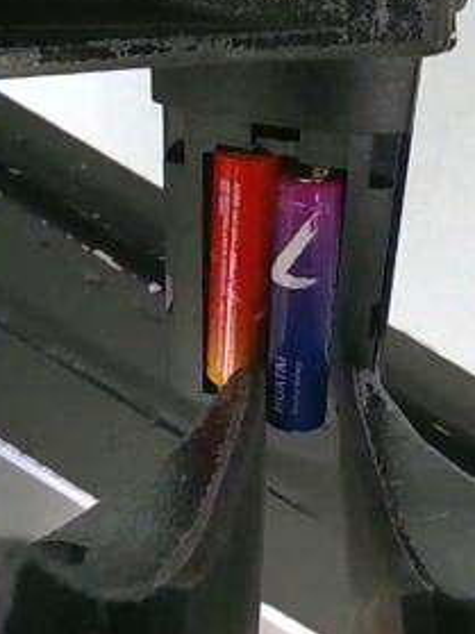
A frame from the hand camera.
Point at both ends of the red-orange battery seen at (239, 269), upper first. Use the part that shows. (245, 152) and (233, 386)
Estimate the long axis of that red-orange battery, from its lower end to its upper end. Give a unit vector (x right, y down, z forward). [0.05, -0.88, -0.47]
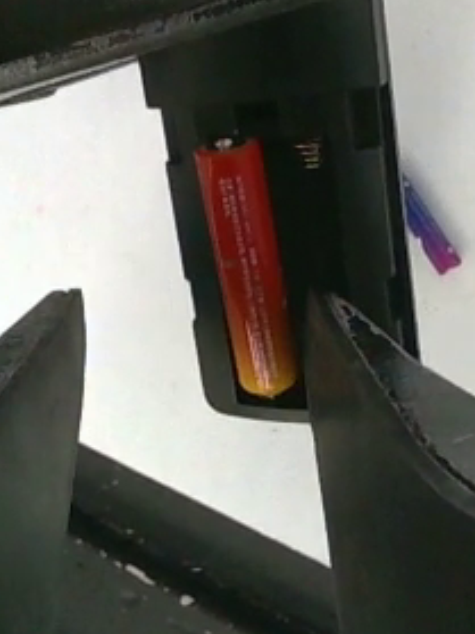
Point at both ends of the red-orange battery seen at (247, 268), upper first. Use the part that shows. (220, 142) and (275, 396)
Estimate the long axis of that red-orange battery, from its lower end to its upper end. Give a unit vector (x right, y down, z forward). [-0.20, -0.91, -0.37]
